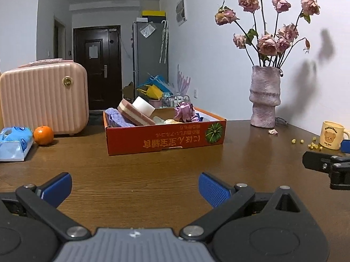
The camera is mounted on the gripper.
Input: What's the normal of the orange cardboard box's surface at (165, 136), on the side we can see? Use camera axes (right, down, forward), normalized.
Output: (0.36, 0.32, -0.88)
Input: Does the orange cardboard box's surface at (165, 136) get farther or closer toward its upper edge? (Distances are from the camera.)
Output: closer
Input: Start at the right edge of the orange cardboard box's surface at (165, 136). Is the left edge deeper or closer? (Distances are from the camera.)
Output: closer
